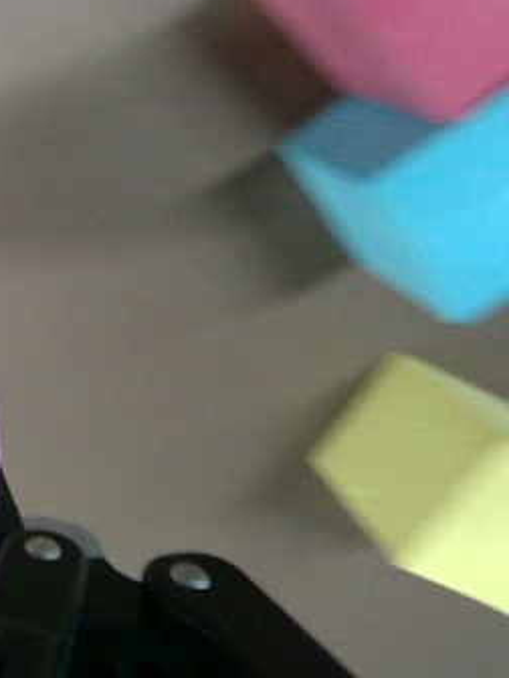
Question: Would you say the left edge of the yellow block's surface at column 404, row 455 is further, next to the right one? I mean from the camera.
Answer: Yes.

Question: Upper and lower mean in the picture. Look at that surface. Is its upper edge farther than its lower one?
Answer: Yes.

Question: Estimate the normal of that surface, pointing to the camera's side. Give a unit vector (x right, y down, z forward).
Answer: (-0.74, -0.38, -0.56)

